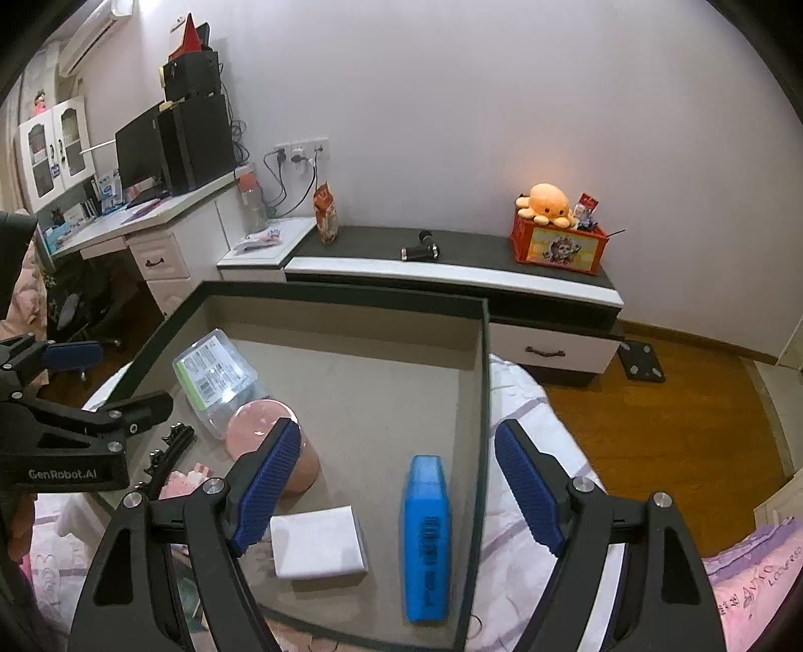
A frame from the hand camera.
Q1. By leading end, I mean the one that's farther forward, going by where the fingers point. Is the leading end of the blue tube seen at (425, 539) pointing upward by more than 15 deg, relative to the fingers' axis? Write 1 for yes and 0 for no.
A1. 1

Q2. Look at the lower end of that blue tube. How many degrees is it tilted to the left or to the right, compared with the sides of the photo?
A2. Right by 1 deg

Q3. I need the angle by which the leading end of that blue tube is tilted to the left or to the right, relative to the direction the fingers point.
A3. Right by 1 deg

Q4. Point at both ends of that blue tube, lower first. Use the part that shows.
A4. (426, 622) and (423, 455)

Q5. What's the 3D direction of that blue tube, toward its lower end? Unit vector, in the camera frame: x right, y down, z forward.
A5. x=0.00, y=0.71, z=-0.70

